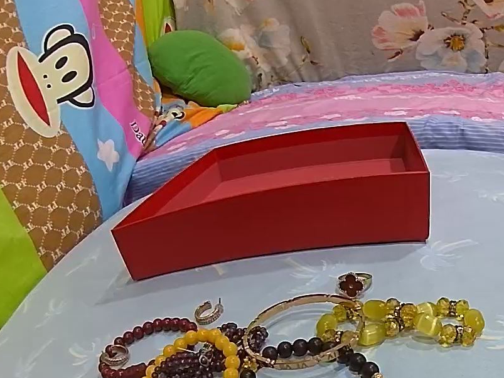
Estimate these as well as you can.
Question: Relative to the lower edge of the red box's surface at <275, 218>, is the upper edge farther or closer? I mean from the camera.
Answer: closer

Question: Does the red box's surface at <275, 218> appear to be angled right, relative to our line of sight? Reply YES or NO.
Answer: NO

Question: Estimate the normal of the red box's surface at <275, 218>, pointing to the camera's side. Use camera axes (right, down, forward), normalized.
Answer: [-0.26, 0.36, -0.90]

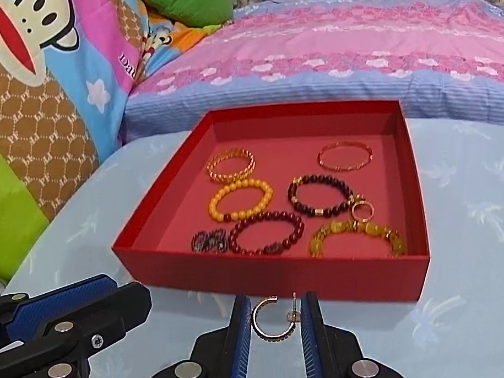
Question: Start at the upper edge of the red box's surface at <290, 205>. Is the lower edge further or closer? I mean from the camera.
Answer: closer

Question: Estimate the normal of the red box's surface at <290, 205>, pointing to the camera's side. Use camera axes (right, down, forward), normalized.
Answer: [-0.22, -0.78, -0.58]

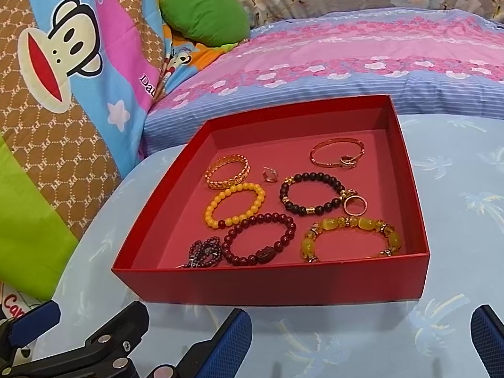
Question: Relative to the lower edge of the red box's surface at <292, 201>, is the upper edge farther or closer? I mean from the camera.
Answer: farther

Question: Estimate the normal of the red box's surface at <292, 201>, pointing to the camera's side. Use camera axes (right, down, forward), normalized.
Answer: [-0.32, -0.76, -0.56]

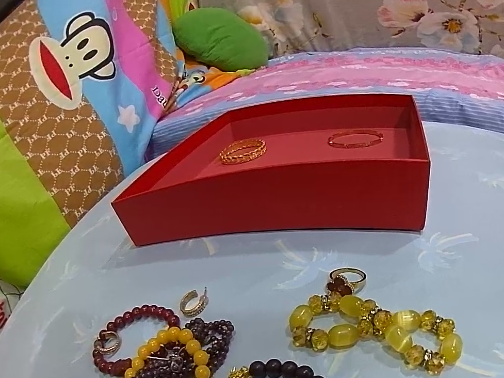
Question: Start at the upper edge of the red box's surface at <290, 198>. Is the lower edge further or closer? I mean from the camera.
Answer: further

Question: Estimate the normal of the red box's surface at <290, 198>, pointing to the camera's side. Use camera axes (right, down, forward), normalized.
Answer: [-0.32, 0.51, -0.80]

